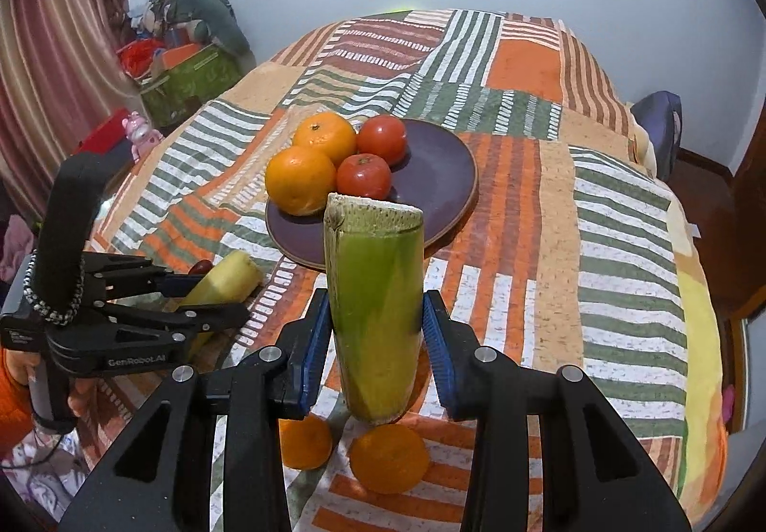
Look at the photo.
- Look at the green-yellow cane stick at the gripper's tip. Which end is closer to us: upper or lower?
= upper
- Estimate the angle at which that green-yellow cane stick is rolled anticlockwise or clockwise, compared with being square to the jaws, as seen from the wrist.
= anticlockwise by 2°
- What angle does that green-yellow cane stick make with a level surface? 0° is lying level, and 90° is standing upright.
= 53°
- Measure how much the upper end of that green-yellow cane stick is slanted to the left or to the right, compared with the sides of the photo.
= left by 1°
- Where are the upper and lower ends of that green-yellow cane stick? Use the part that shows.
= <373, 192> and <379, 424>
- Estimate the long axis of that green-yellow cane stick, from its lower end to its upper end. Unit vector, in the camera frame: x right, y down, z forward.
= [-0.01, -0.91, -0.42]
